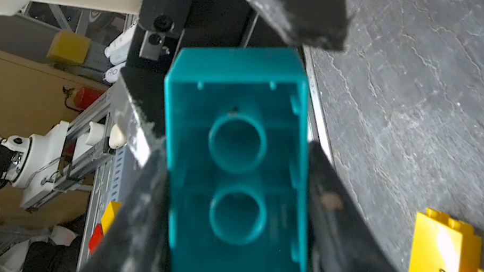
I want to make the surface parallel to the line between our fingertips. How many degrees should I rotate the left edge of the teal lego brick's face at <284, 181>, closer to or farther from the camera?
0°
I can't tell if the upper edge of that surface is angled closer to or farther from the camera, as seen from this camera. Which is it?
Closer
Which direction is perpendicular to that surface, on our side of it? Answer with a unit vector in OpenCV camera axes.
x=-0.01, y=0.29, z=-0.96
